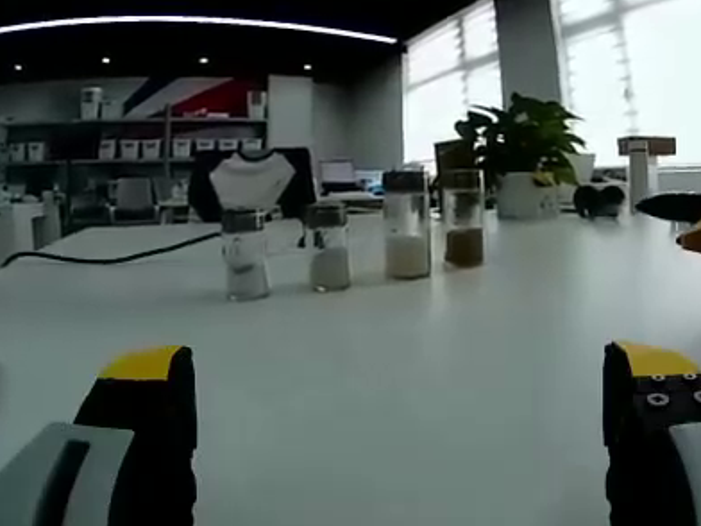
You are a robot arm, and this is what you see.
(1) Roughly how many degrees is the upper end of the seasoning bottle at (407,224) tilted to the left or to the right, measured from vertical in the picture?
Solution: 3° to the left.
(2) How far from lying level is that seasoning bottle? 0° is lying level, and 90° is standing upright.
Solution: 88°.
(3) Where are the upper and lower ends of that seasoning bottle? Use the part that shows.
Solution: (404,171) and (409,277)
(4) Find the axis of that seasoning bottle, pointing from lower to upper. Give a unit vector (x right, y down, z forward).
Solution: (-0.07, -0.97, -0.23)
